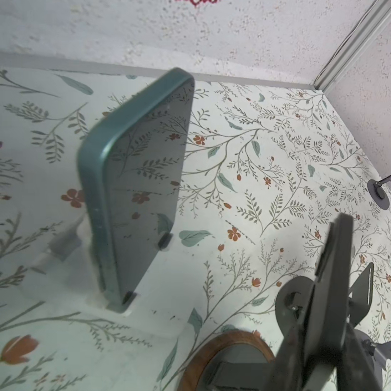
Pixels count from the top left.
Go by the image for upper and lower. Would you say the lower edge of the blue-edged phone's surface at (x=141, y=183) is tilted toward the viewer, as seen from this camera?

no

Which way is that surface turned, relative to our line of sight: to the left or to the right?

to the right

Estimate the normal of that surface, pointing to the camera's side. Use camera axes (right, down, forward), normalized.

[0.91, 0.39, -0.15]

